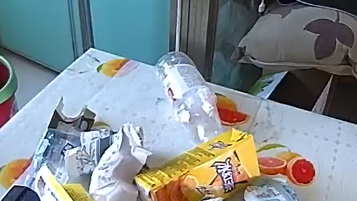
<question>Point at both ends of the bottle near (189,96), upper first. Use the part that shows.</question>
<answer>(168,53) and (211,139)</answer>
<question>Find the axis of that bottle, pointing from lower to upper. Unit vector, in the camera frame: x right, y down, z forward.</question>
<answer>(-0.36, -0.77, 0.53)</answer>
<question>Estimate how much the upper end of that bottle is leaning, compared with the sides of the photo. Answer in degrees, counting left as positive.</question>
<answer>27</answer>
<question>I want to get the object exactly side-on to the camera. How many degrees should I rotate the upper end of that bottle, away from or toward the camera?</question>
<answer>turn it 32° toward the camera</answer>
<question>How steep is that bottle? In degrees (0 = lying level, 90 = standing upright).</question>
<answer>14°</answer>
